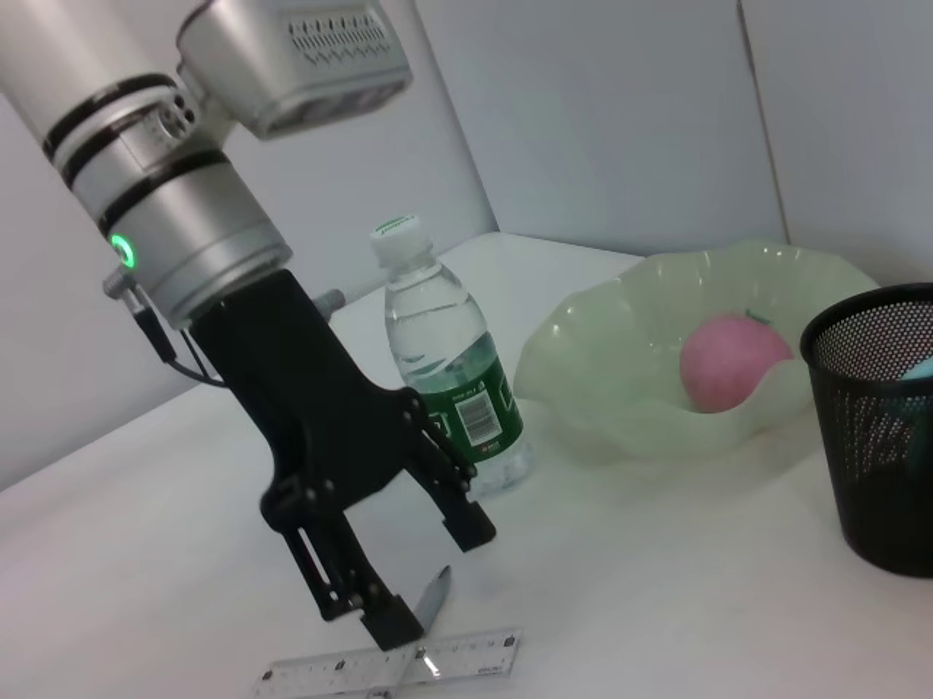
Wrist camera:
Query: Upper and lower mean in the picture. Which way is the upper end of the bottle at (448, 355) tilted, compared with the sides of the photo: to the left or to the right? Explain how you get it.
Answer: Ends: upper (384, 225); lower (511, 485)
Result: Left
